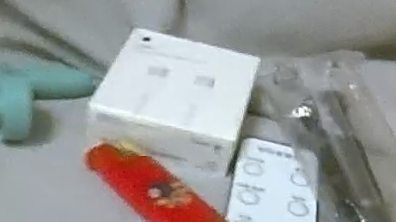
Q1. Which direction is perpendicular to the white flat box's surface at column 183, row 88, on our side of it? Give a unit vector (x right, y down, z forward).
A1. x=0.13, y=-0.76, z=-0.63

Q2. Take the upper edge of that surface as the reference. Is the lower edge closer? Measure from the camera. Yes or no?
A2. Yes.

